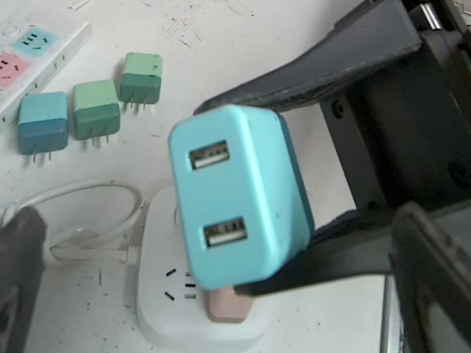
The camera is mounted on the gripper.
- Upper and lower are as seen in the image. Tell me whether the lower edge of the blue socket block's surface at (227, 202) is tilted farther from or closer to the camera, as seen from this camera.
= Farther from the camera
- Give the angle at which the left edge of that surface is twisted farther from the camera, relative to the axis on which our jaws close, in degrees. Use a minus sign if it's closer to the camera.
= 17
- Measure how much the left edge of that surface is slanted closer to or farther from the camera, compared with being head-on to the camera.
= 15 degrees farther from the camera
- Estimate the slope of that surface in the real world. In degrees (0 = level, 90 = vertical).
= 47 degrees
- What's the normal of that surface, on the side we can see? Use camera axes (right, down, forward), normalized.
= (-0.24, 0.17, -0.96)
